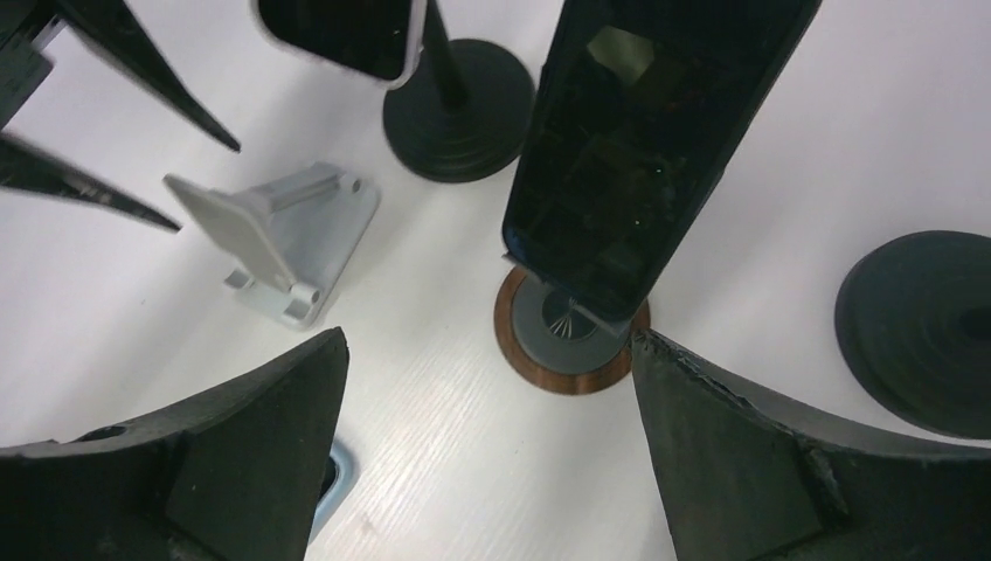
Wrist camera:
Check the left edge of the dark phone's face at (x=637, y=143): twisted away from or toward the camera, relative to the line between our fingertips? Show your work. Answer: Normal (right, down, forward): (-0.54, 0.48, -0.70)
Line between the fingertips: (1.00, 0.00, 0.00)
Result: Away.
